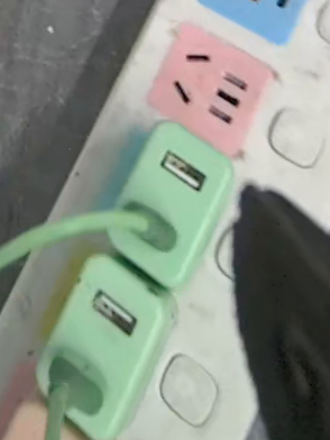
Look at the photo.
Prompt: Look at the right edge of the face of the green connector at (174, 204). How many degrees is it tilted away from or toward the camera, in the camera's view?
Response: 1° toward

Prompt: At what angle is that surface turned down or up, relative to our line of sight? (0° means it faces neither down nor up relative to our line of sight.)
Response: 7° up

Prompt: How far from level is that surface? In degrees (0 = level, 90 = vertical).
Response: 3°

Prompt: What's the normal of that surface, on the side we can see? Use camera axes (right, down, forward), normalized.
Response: x=-0.03, y=-0.10, z=-0.99

